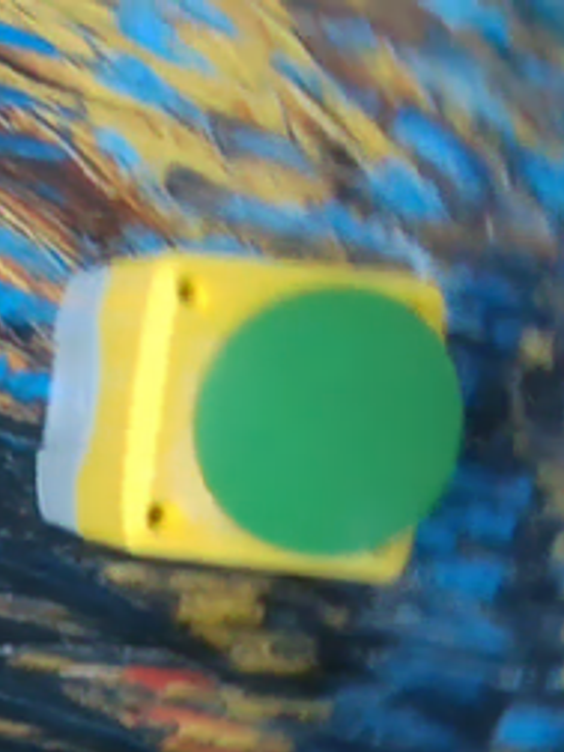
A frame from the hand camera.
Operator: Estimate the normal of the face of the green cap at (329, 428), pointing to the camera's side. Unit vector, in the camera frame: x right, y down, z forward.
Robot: x=0.42, y=0.03, z=-0.90
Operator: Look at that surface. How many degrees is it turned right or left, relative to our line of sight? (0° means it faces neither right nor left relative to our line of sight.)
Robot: right by 27 degrees
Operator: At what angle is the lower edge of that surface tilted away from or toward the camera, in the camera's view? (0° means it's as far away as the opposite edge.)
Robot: away by 4 degrees
